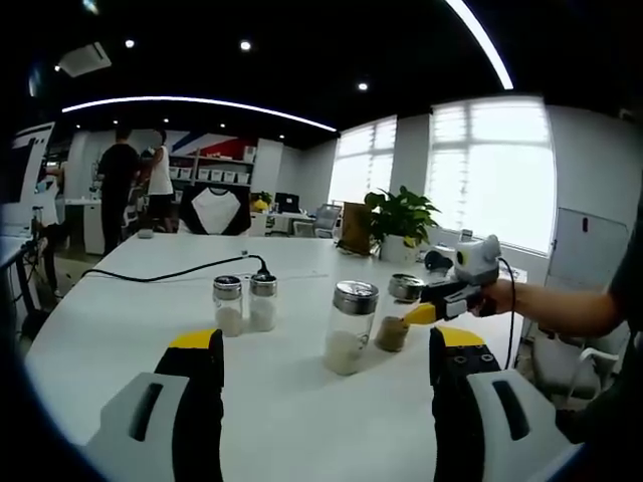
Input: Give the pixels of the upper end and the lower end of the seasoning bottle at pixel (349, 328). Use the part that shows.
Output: (358, 281) and (339, 374)
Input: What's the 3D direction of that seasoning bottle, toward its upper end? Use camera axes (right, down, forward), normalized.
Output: x=0.12, y=-0.98, z=-0.14
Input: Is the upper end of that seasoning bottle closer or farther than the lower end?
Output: closer
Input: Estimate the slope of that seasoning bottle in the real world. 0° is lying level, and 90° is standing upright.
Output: 88 degrees
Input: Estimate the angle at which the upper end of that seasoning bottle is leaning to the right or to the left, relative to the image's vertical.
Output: 12 degrees right
